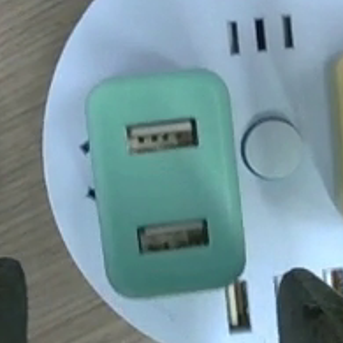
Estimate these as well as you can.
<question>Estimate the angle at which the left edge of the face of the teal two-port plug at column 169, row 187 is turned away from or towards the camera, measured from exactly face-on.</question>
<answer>towards by 2°</answer>
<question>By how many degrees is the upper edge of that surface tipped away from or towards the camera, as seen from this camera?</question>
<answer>towards by 7°</answer>
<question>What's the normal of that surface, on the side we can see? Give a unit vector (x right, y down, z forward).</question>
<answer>(0.04, 0.11, -0.99)</answer>
